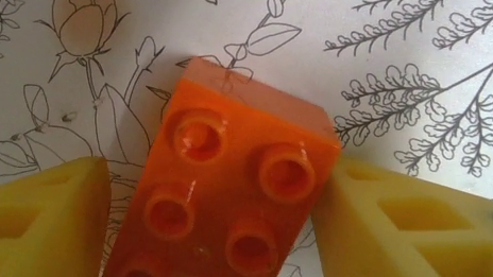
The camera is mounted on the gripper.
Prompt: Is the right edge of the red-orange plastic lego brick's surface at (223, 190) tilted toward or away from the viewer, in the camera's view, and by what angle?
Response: 5 deg toward the viewer

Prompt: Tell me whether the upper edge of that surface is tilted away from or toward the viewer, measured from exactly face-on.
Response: Toward the viewer

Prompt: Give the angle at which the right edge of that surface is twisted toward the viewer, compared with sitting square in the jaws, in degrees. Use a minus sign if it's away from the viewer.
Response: 7

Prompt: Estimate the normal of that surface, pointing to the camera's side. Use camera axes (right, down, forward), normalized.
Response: x=-0.03, y=0.40, z=-0.91

